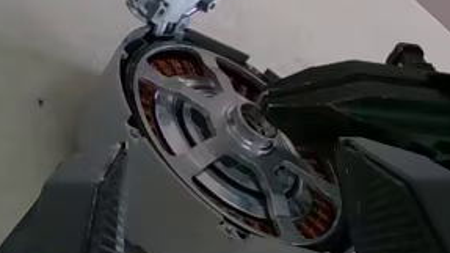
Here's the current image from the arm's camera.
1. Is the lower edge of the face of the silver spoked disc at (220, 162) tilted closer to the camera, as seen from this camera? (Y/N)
Y
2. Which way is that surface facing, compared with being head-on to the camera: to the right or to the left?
Right.
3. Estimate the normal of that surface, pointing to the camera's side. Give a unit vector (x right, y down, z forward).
(0.50, -0.67, -0.55)
